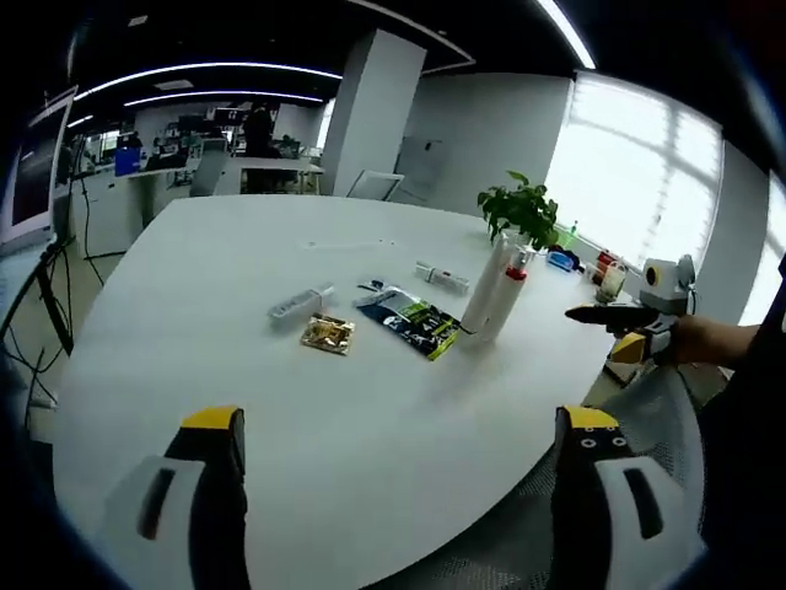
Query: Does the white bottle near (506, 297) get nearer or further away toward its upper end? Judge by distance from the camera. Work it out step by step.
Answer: Ends: upper (523, 251); lower (486, 342)
Axis, lower to upper (right, down, forward): [0.21, -0.88, -0.42]
Result: nearer
